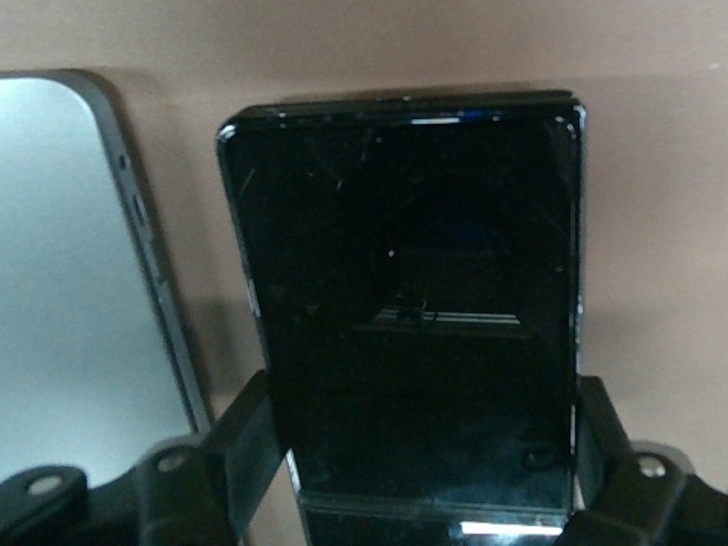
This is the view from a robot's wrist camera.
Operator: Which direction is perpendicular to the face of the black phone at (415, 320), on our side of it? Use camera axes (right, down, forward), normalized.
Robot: [-0.22, 0.47, -0.85]
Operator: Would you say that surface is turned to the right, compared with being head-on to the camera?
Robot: No
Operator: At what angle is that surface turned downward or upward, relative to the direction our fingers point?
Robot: Down by 13°
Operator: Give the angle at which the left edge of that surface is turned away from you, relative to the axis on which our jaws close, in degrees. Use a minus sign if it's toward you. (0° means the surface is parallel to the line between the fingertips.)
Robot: 4
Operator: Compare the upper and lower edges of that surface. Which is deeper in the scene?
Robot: Lower
